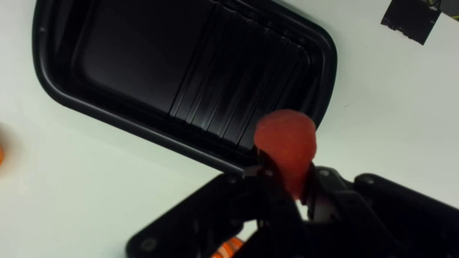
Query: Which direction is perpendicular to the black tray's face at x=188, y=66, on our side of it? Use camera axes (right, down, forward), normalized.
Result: (0.03, 0.23, -0.97)
